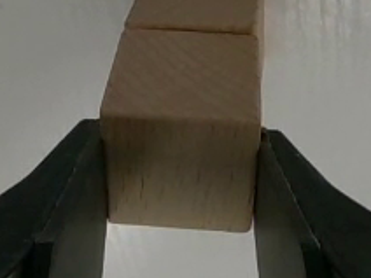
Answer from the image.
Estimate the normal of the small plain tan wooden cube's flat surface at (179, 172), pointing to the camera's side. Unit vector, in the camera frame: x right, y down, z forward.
x=-0.06, y=0.58, z=-0.81
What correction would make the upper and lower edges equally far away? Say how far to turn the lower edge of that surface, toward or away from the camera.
turn it 38° toward the camera
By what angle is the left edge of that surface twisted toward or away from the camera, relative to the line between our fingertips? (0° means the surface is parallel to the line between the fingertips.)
4° away from the camera
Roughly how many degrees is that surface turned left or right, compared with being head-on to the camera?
5° left
